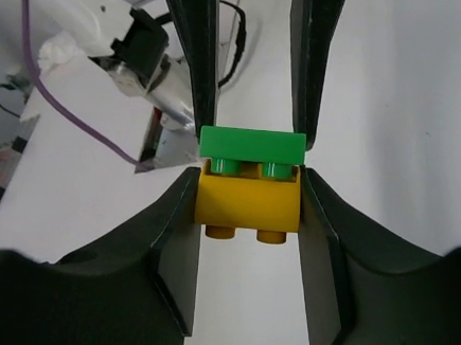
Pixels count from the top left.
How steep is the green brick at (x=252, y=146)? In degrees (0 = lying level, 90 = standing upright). 33°
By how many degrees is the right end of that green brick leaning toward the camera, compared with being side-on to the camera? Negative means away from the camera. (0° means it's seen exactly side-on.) 3
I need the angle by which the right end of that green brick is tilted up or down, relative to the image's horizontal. down by 4°
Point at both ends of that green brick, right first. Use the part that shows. (x=304, y=149) and (x=200, y=142)
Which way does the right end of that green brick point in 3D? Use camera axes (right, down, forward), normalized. (0.99, 0.08, -0.10)
